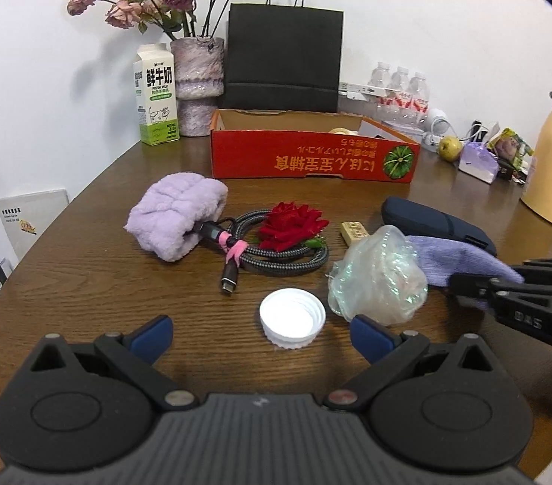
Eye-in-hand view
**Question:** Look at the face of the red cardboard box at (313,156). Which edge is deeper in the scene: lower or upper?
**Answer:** lower

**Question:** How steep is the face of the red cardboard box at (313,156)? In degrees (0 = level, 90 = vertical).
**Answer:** 87°

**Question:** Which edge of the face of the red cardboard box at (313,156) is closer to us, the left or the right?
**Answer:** left

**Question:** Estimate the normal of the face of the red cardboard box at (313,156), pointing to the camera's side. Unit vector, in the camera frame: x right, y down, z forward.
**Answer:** x=0.15, y=0.61, z=-0.78

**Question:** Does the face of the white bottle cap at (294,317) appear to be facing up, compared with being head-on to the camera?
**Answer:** yep

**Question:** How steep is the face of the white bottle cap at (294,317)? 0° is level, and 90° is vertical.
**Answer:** 6°

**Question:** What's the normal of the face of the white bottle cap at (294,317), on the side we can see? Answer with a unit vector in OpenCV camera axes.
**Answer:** x=0.05, y=-0.76, z=-0.64

